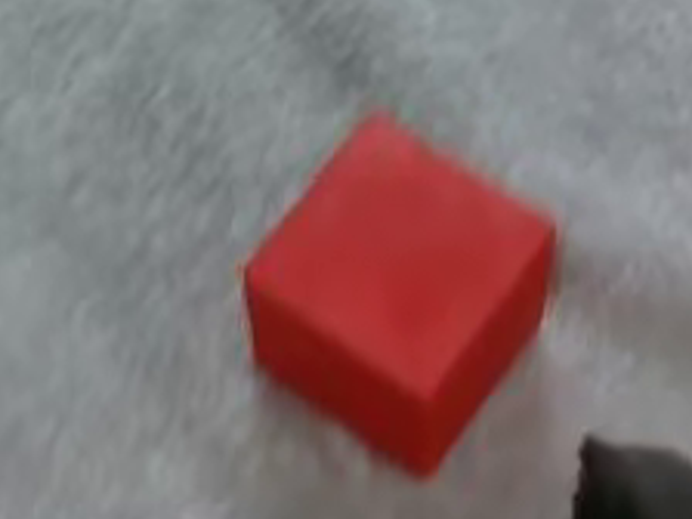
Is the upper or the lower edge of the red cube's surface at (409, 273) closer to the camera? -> the lower edge
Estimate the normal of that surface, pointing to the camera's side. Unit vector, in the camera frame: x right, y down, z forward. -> (-0.03, -0.42, -0.91)
